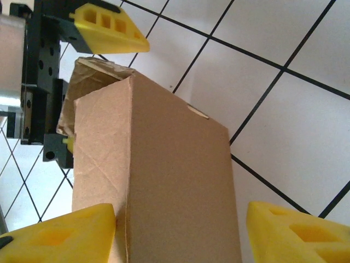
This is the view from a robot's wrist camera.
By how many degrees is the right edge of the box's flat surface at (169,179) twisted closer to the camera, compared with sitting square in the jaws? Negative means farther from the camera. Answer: -58
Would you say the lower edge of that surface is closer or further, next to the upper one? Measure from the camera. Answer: closer
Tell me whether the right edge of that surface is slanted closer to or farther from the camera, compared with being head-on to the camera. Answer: farther
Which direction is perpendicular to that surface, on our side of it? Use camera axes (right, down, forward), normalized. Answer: [0.84, -0.21, -0.50]
